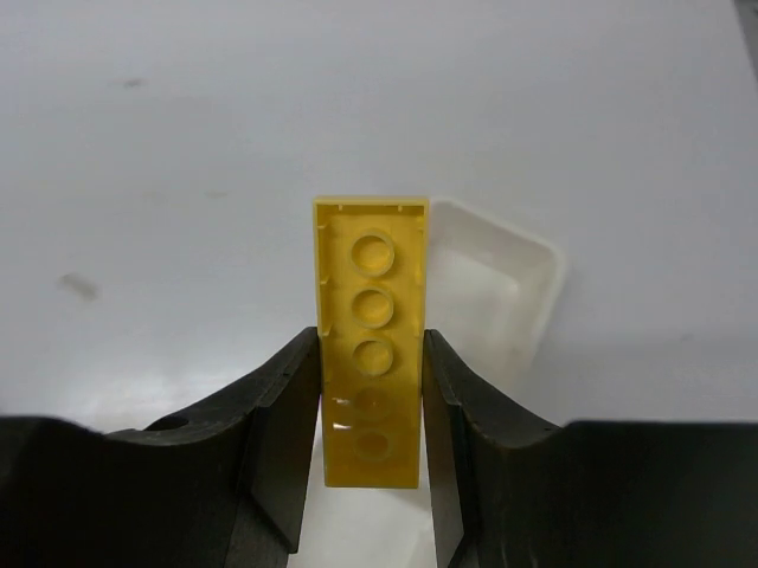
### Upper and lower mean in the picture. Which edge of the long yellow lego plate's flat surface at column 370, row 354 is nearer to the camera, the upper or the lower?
the upper edge

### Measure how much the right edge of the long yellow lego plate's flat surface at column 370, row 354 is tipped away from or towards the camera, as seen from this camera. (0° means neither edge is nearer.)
0°

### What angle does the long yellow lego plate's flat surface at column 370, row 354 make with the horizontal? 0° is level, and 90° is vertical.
29°

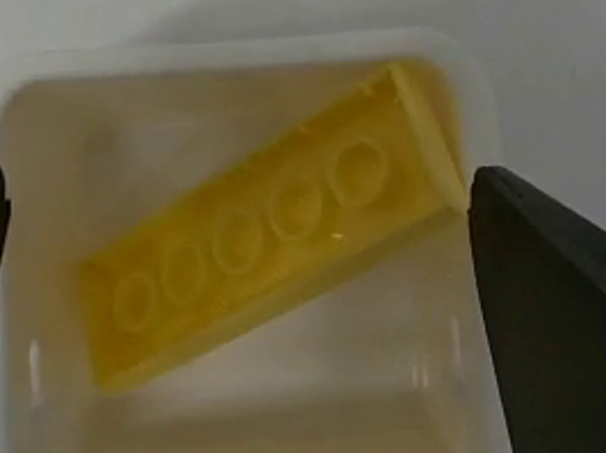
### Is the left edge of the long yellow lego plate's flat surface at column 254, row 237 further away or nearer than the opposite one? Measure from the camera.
further away

